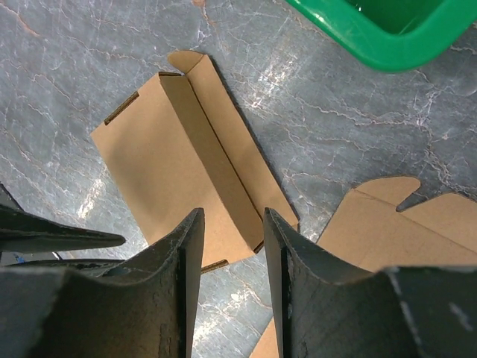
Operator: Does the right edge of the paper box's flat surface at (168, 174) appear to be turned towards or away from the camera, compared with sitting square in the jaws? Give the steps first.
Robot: Normal (right, down, forward): (-0.43, 0.23, -0.88)
Line between the fingertips: (1.00, -0.01, 0.01)
Result: Towards
